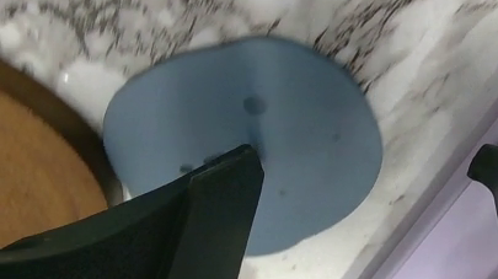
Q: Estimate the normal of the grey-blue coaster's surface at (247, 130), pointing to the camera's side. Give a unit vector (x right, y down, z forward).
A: [-0.13, 0.61, -0.78]
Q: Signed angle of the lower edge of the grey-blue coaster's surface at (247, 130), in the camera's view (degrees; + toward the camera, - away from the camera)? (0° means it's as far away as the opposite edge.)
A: -37
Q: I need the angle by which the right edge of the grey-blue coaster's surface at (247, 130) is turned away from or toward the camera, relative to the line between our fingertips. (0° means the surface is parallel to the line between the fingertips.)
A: 6 degrees away.
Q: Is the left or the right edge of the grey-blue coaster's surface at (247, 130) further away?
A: Left.
